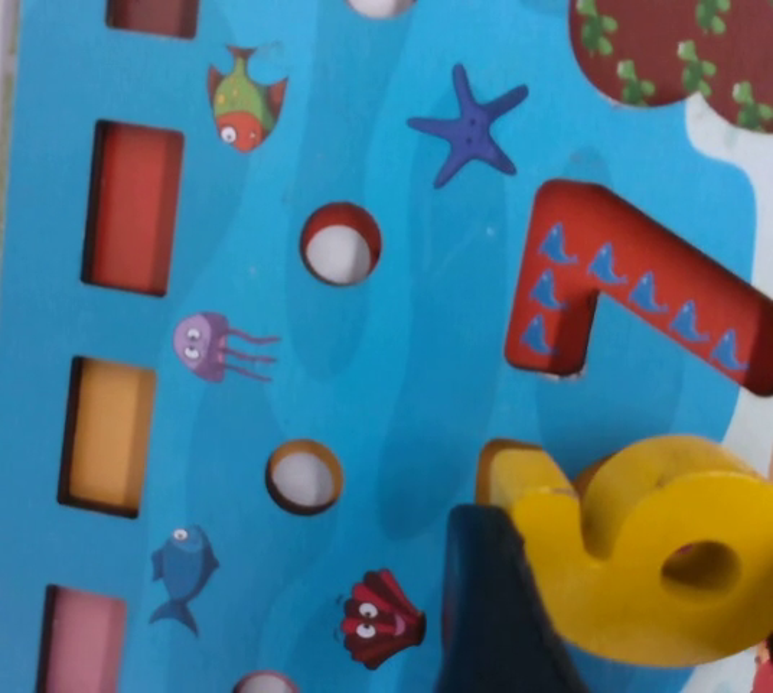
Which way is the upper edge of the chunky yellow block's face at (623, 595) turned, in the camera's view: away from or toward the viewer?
Toward.
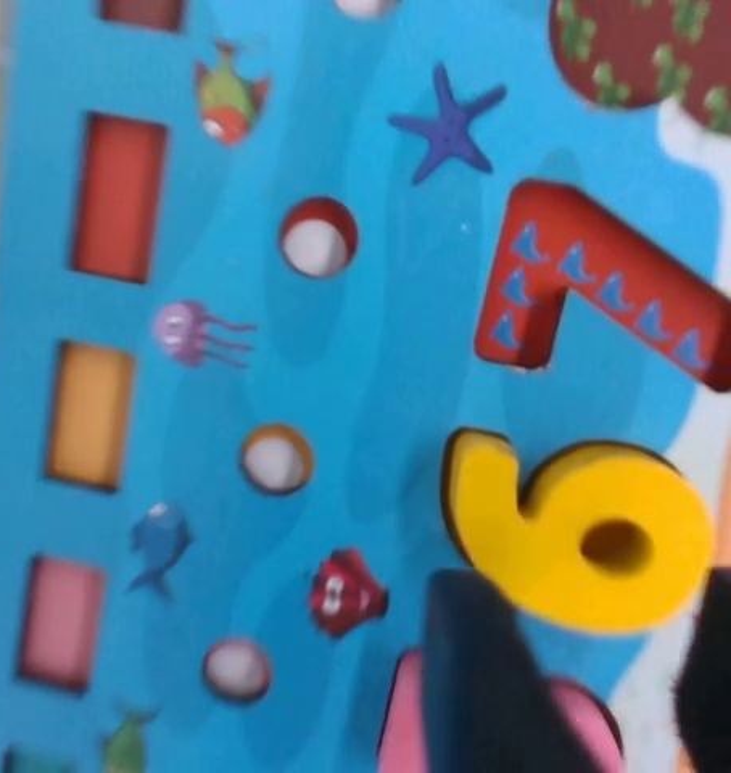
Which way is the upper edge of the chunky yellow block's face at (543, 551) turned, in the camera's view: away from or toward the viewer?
Toward.
